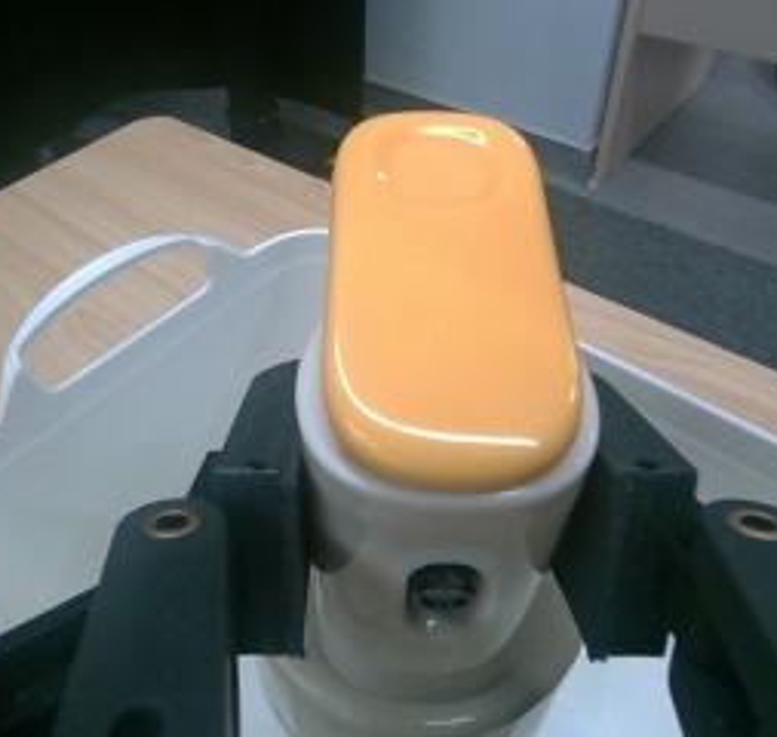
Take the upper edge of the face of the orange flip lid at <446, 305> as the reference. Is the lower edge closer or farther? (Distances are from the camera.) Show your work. Normal (right, down, forward): [0.07, -0.55, -0.83]
Result: closer
